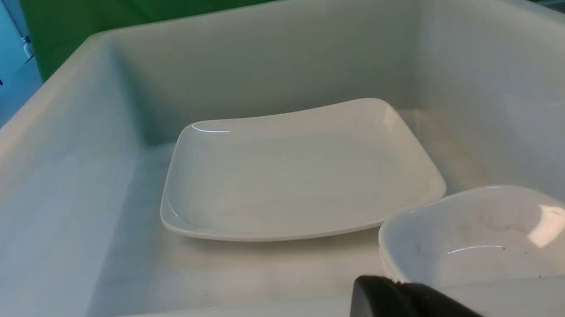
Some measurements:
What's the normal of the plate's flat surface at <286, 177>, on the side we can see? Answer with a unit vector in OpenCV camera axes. [-0.08, -0.86, -0.51]
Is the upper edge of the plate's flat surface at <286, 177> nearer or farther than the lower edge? farther
